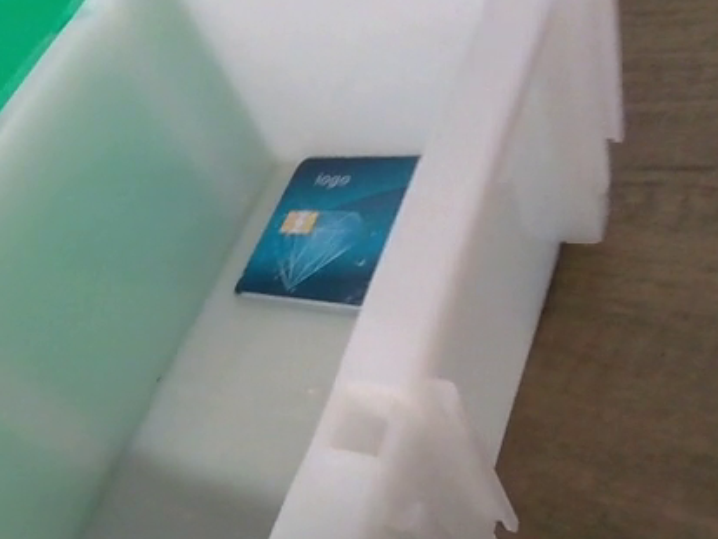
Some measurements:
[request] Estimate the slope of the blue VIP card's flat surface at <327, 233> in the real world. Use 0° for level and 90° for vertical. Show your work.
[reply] Normal (right, down, forward): (-0.34, -0.55, -0.76)
Up: (-0.35, -0.60, -0.72)
Result: 4 degrees
